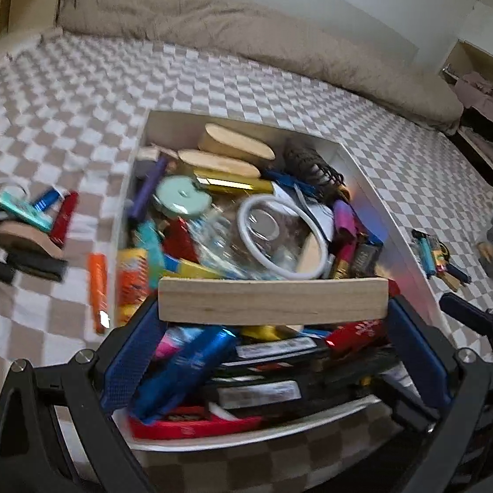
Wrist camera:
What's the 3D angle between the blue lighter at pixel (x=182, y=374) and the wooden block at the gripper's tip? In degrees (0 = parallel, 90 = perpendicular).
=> 52 degrees.
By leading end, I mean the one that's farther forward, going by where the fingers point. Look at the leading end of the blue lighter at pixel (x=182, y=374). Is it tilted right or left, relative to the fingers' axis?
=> Right.
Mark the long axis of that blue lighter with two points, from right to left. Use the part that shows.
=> (x=229, y=329) and (x=135, y=416)
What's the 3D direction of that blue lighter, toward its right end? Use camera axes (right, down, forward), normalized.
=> (0.65, -0.54, 0.54)
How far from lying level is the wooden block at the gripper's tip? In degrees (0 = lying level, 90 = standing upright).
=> 16 degrees.
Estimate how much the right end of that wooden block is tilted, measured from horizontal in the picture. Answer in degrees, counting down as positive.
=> 1
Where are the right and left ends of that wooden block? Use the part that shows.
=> (x=388, y=300) and (x=158, y=296)
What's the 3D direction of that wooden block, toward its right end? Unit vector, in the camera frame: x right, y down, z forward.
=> (1.00, 0.04, -0.02)
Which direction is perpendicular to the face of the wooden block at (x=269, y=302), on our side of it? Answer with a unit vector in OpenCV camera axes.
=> (-0.02, -0.04, -1.00)
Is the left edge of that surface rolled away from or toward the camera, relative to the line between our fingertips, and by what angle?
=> 4 degrees toward the camera.
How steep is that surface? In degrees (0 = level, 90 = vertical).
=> 37 degrees.
